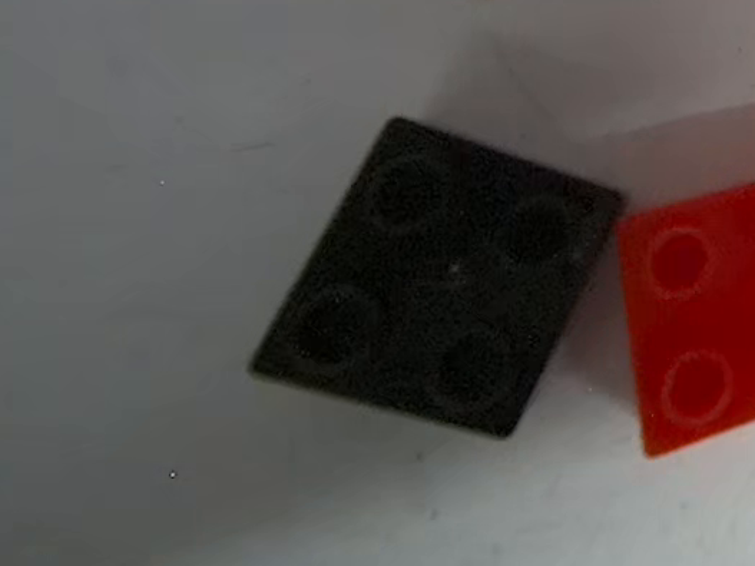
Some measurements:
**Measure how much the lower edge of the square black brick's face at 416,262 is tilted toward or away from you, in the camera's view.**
3° away from me

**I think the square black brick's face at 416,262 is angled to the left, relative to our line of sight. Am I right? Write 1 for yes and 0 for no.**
1

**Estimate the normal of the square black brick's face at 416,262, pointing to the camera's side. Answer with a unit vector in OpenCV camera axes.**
[-0.17, 0.06, -0.98]

